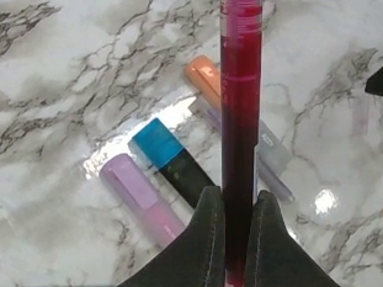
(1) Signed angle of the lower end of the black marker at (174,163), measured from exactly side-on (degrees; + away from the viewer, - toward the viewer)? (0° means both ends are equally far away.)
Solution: 3
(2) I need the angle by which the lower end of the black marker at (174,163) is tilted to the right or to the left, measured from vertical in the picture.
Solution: 38 degrees to the right
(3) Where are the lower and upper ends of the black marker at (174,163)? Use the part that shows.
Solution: (203,200) and (145,126)
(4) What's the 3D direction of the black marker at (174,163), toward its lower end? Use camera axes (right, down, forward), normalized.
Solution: (0.61, 0.79, 0.04)
